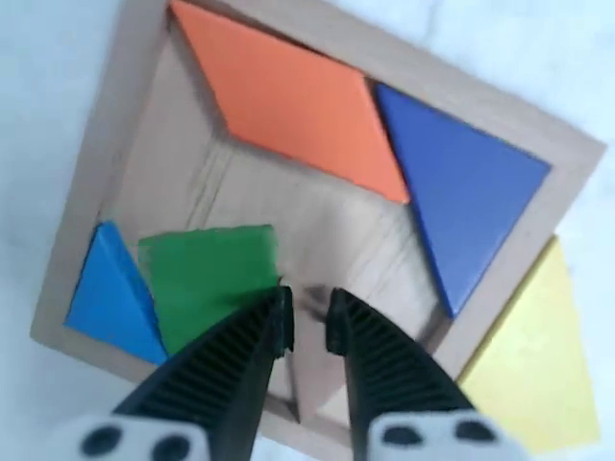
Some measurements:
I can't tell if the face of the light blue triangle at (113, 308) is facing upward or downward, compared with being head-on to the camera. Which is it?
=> down
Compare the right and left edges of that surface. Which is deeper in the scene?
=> the left edge
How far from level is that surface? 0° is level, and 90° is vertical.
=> 2°
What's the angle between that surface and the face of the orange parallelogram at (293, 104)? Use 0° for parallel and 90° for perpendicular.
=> 1°
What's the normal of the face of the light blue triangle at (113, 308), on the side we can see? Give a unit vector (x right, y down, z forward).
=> (-0.12, 0.37, -0.92)
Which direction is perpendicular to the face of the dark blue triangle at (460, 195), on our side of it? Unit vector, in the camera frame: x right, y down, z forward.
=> (-0.08, 0.31, -0.95)
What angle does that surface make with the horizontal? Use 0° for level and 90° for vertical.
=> 3°
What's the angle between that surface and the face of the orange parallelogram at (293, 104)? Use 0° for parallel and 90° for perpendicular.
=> 4°
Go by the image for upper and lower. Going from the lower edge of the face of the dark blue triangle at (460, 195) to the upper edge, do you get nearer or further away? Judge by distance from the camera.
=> nearer
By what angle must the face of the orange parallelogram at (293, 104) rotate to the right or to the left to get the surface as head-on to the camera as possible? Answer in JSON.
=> {"turn": "right", "degrees": 8}
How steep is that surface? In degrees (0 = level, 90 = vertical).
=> 1°
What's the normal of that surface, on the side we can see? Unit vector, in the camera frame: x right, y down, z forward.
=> (-0.10, 0.37, -0.92)
